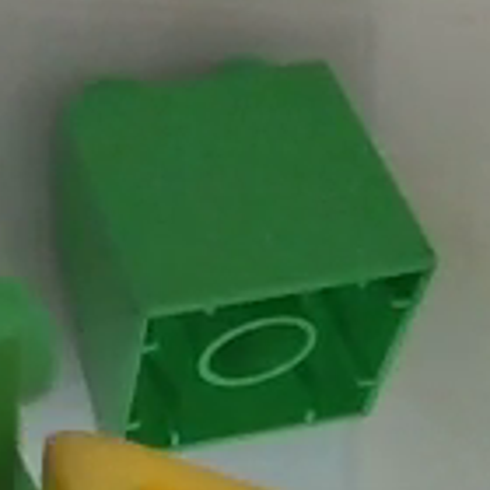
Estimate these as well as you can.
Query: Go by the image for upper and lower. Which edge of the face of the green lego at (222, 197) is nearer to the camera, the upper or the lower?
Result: lower
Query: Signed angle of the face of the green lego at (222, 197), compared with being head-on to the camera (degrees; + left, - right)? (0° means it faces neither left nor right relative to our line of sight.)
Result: -7
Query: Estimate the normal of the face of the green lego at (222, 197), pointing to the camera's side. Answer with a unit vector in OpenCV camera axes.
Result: (0.12, -0.44, -0.89)
